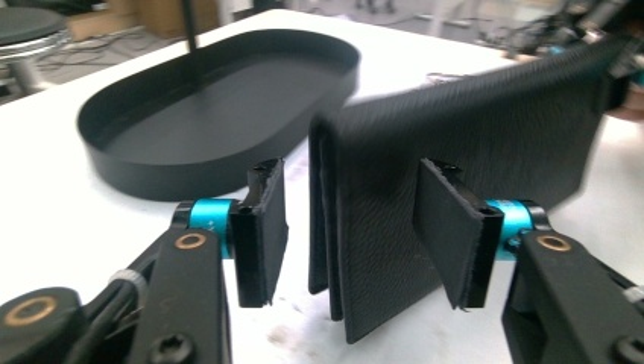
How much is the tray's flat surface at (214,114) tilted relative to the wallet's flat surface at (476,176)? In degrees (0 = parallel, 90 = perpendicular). 73 deg
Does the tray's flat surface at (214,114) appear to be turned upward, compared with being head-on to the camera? Yes
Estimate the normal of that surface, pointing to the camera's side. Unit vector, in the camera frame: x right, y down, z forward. x=0.07, y=-0.75, z=-0.66
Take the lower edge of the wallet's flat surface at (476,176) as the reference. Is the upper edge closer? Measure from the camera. Yes
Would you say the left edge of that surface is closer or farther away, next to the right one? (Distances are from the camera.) Closer
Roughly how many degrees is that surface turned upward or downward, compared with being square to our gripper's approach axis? 6 deg down
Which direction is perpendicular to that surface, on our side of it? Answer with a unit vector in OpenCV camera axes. x=0.46, y=0.36, z=-0.81
